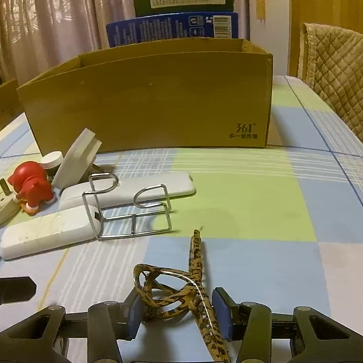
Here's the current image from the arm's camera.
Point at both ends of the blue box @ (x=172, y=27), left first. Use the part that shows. (x=107, y=35) and (x=238, y=27)
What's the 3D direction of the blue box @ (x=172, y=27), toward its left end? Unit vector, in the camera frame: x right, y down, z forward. [-0.98, -0.06, 0.17]
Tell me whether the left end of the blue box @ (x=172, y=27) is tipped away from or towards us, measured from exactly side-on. away from us
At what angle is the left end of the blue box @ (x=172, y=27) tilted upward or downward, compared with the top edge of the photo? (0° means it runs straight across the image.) 4° downward
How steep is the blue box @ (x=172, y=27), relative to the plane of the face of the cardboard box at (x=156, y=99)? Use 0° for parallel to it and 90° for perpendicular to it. 6°
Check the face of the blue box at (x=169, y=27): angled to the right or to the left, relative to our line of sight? to the left
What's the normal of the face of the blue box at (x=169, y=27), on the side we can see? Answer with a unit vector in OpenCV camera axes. [-0.17, 0.60, -0.78]
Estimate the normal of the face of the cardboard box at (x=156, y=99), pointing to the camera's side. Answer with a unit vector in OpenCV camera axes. [-0.07, 0.61, -0.79]
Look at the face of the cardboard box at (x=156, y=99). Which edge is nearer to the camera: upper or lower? the upper edge
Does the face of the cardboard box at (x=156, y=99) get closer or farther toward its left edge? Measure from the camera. farther
